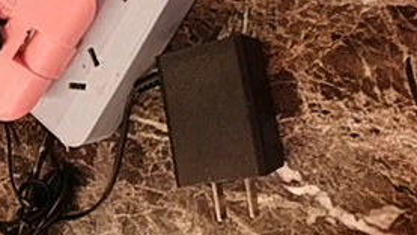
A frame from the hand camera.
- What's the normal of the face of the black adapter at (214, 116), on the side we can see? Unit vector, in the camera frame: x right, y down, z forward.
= x=-0.36, y=0.09, z=-0.93
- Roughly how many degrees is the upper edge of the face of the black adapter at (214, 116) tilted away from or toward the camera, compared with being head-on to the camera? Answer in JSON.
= {"direction": "toward", "degrees": 5}
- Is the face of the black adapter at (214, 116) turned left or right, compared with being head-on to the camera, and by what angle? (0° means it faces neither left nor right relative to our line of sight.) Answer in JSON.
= {"direction": "left", "degrees": 20}
